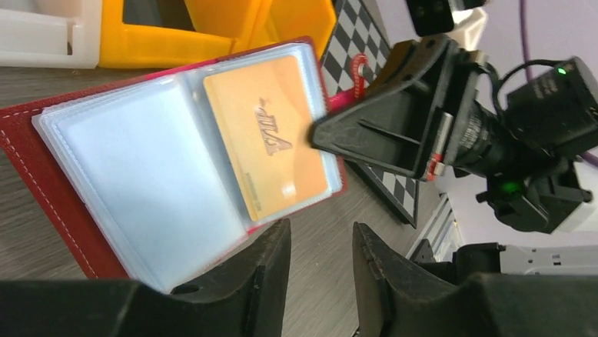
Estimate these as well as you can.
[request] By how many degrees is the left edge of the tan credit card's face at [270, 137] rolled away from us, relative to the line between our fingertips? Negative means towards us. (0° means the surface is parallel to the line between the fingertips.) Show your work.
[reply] Normal (right, down, forward): x=0.42, y=0.19, z=-0.89
Line between the fingertips: x=1.00, y=0.00, z=-0.07
Result: -29
